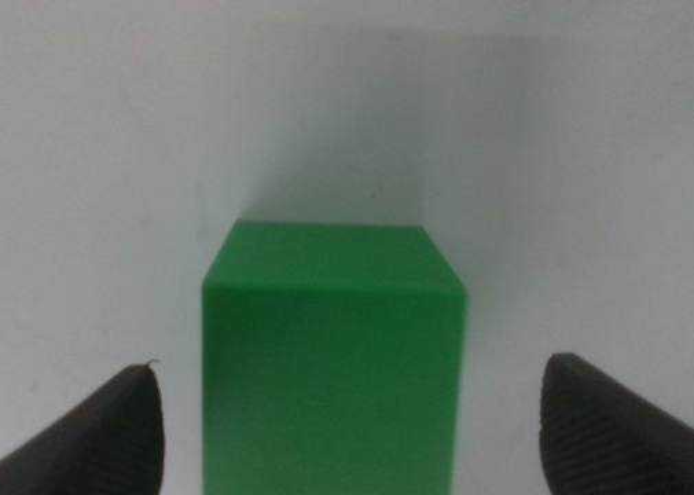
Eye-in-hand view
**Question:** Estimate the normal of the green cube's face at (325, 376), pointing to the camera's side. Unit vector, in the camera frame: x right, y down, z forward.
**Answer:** [0.11, 0.23, -0.97]

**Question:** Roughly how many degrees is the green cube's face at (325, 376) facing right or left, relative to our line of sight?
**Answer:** 5 degrees right.

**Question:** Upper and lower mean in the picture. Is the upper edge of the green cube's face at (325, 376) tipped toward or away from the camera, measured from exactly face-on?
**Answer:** Toward.

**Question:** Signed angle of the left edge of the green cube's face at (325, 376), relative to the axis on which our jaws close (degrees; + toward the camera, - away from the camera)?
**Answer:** 5

